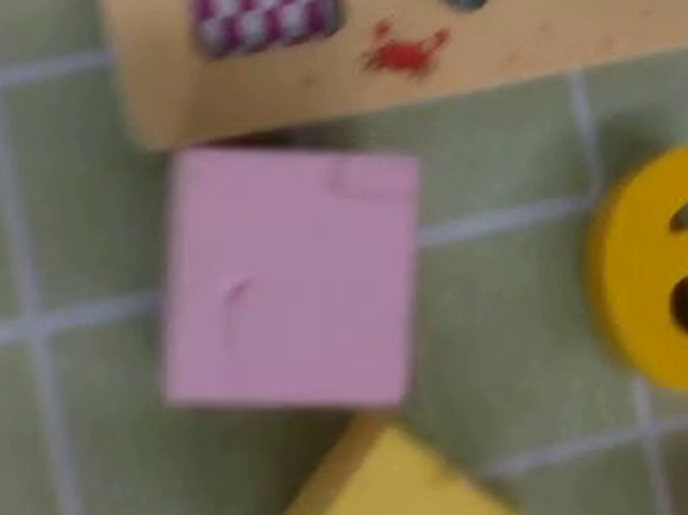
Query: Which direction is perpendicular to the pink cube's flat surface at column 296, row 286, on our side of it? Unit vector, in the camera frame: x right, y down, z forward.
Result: x=0.10, y=-0.05, z=-0.99
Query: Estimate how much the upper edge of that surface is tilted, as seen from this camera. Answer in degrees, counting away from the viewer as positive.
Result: 2
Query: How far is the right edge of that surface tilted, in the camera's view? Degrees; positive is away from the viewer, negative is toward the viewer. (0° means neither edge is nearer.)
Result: 4
